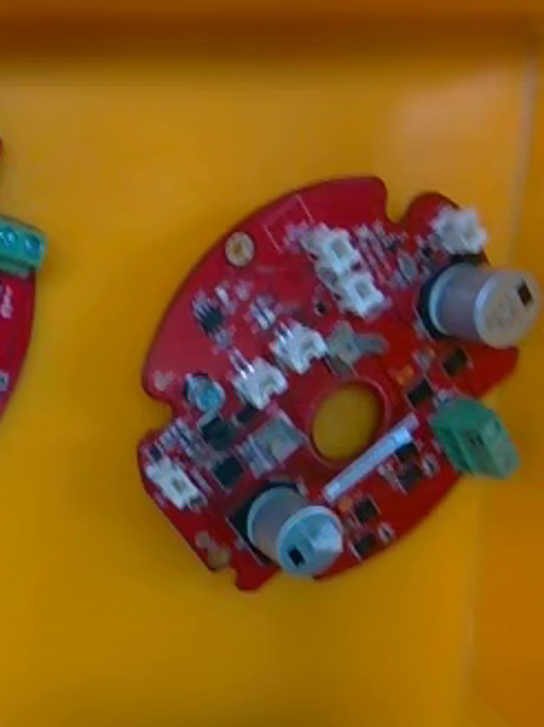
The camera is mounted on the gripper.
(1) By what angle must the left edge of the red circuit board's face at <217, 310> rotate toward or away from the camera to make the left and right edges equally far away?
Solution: Turn it 28 deg away from the camera
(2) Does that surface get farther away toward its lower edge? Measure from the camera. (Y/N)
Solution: Y
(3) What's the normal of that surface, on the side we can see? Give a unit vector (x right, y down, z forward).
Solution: [0.51, 0.20, -0.84]
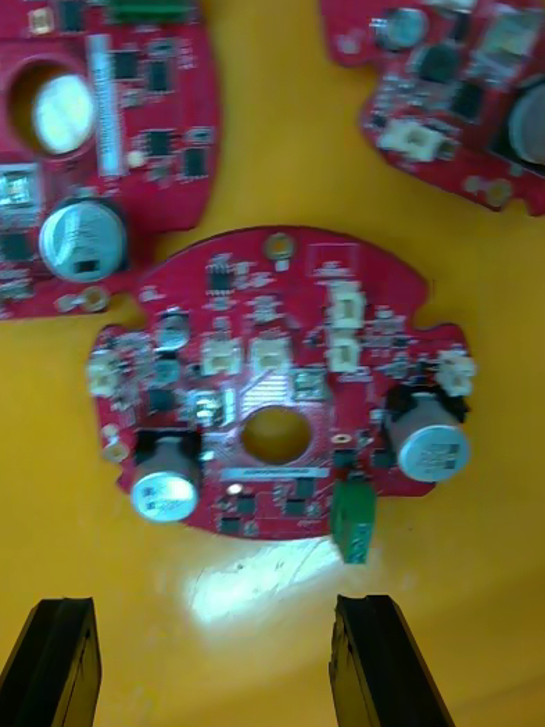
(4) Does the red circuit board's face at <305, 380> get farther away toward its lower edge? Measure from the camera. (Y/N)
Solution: Y
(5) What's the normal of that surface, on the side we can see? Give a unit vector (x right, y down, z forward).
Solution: [0.07, 0.45, -0.89]
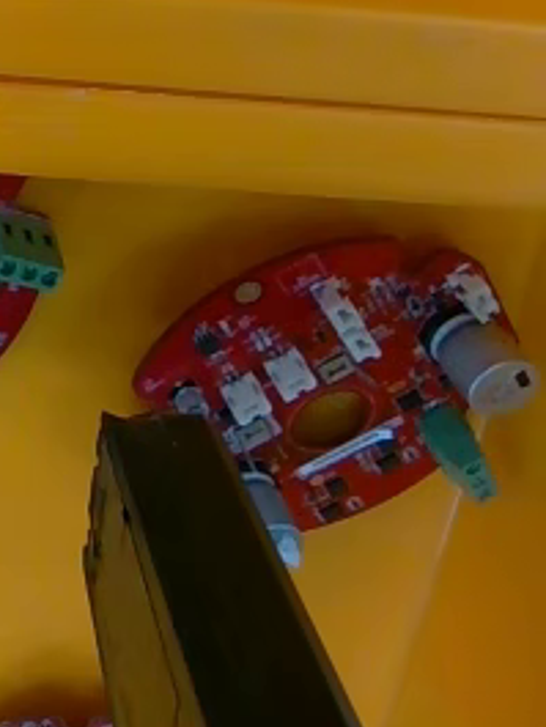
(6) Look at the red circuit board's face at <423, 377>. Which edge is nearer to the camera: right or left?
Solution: Left
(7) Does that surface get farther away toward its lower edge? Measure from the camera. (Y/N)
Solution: Y
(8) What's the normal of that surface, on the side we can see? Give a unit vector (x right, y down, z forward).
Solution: [0.38, 0.70, -0.61]
